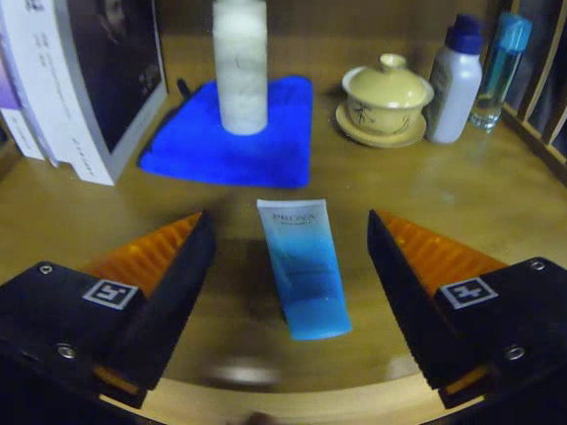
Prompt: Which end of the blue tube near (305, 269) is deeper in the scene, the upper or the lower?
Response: Upper.

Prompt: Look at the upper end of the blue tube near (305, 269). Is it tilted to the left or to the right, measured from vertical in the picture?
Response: Left.

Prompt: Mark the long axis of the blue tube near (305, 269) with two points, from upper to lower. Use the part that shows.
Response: (291, 195) and (320, 340)

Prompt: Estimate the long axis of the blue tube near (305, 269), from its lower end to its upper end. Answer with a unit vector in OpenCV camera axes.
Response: (-0.11, -0.82, 0.57)

